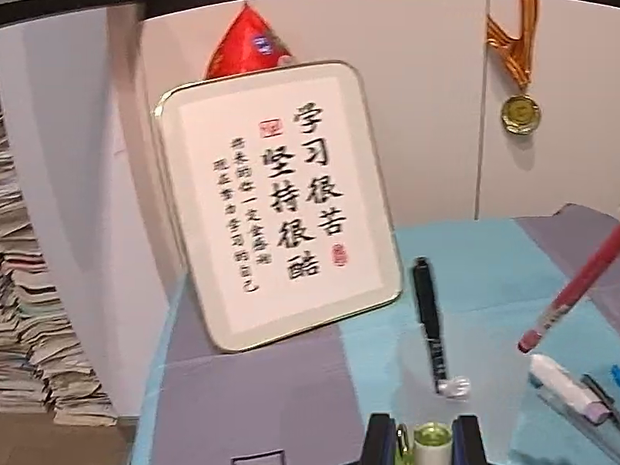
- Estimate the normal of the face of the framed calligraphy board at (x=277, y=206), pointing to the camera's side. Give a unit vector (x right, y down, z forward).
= [0.23, -0.03, -0.97]
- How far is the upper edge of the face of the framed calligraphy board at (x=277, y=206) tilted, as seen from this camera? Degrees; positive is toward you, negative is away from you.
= -5
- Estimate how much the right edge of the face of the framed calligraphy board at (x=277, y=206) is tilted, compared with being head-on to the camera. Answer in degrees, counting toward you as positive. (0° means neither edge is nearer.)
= -10
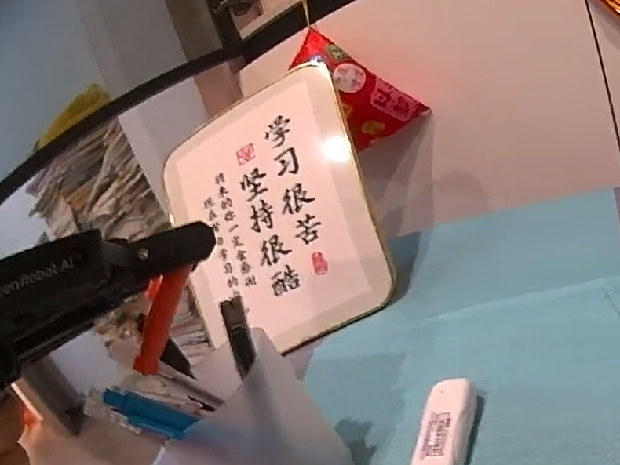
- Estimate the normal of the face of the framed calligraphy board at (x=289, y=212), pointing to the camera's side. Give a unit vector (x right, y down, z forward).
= [-0.40, -0.04, -0.92]
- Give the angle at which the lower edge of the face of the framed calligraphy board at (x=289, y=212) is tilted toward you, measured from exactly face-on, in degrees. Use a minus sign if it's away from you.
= 5
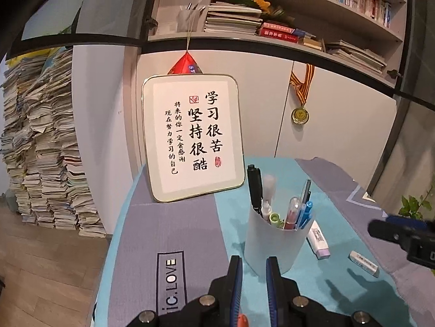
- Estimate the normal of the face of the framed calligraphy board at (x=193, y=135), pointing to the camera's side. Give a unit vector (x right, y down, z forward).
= [0.34, 0.00, -0.94]
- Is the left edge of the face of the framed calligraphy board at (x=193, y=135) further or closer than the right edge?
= closer
